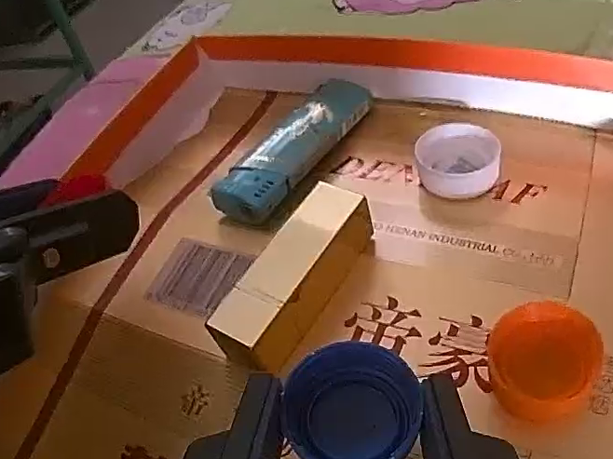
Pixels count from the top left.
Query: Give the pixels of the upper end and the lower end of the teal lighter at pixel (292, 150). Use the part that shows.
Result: (357, 80) and (228, 221)
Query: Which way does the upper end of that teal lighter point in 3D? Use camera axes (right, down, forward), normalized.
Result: (0.52, -0.67, 0.53)
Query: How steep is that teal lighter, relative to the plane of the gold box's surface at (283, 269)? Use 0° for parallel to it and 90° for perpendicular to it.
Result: 5°
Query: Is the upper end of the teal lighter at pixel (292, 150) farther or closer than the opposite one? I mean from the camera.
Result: Farther
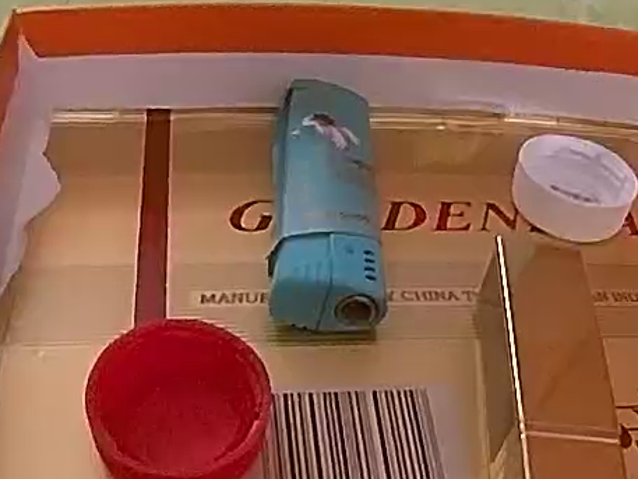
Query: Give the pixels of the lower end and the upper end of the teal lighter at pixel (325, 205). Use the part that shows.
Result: (324, 332) and (325, 79)
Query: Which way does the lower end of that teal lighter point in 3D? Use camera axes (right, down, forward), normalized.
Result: (-0.01, 0.63, -0.78)
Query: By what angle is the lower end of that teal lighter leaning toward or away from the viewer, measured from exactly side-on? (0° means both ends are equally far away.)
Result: 55° toward the viewer
